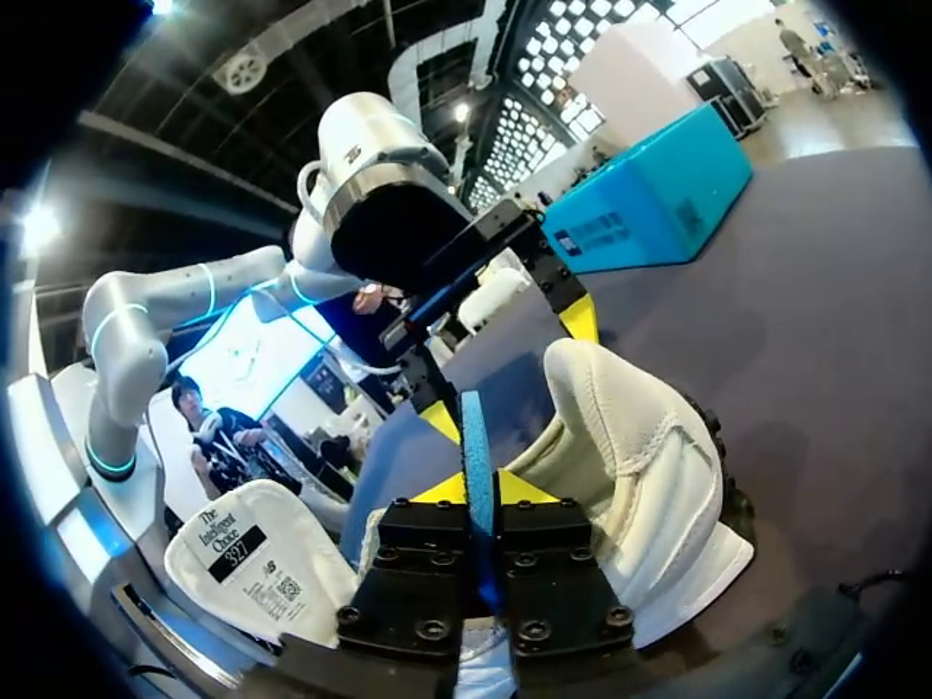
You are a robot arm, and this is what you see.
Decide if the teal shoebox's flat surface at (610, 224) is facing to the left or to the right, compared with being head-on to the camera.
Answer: Left
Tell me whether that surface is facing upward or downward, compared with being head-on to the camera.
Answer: Down
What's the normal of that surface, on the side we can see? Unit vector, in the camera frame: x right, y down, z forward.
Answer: [-0.73, 0.68, 0.01]
